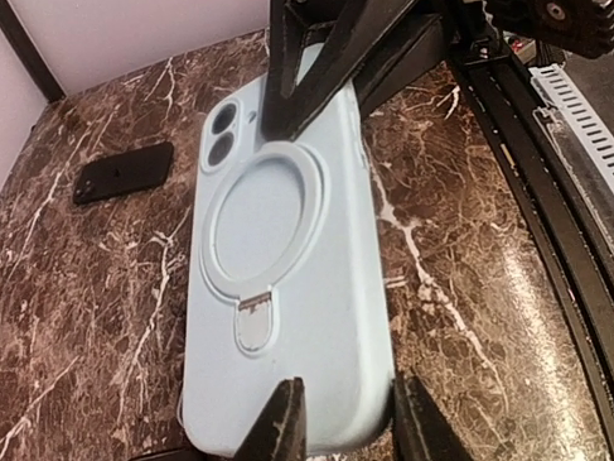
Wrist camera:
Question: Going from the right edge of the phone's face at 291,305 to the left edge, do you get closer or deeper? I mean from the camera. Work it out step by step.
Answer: Normal (right, down, forward): x=-0.64, y=-0.39, z=-0.66
Result: Deeper.

